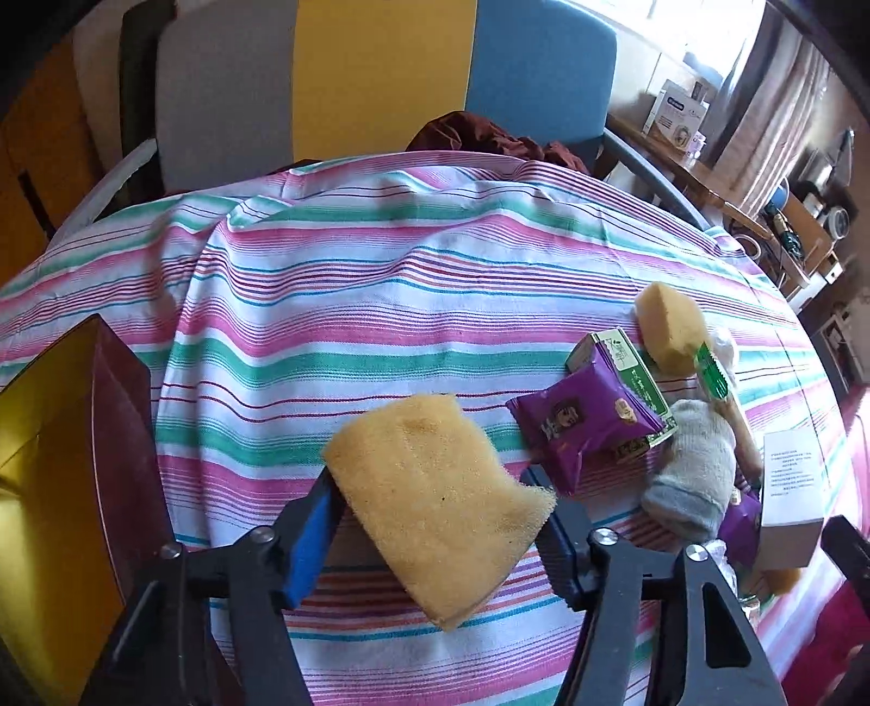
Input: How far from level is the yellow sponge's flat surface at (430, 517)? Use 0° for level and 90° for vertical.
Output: 12 degrees
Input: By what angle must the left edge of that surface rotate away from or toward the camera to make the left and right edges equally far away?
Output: Turn it 3 degrees toward the camera
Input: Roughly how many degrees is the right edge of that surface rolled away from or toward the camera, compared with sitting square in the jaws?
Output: 3 degrees toward the camera
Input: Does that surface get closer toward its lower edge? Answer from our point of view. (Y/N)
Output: Y
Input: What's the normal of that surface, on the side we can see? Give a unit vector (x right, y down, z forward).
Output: (-0.03, -0.64, -0.77)
